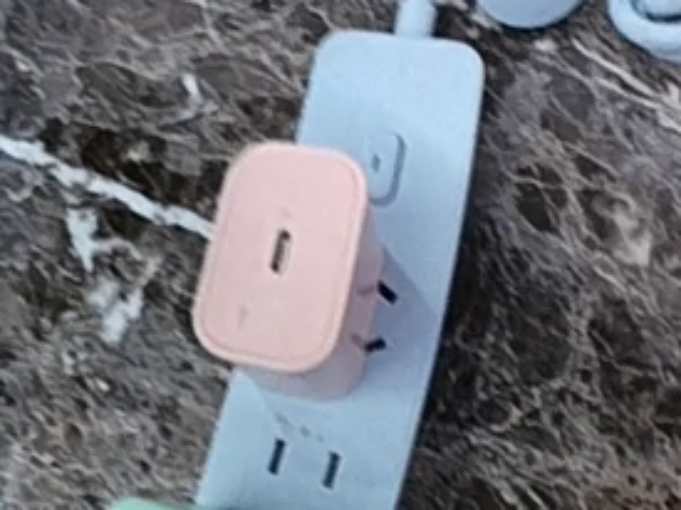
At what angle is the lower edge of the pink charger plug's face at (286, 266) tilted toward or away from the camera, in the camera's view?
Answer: Toward by 18 deg
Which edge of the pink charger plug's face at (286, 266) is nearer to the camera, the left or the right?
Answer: Right
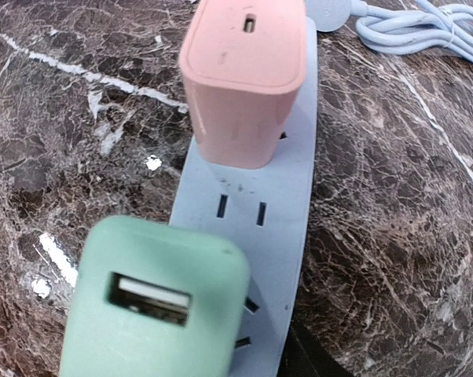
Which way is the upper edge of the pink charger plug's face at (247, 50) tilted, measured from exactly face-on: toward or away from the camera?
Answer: Away
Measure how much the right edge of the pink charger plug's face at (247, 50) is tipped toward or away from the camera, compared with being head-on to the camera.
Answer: Away by 7 deg
